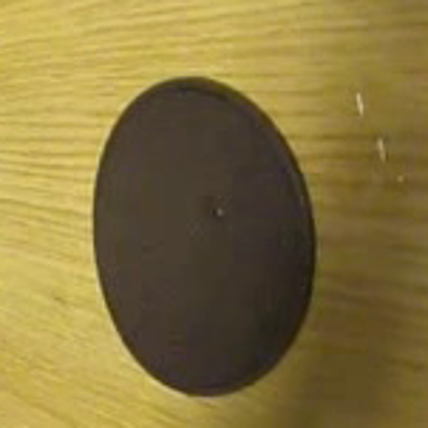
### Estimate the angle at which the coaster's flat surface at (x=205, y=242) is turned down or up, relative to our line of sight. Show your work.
Normal (right, down, forward): [-0.70, 0.06, -0.71]
Result: 6° down

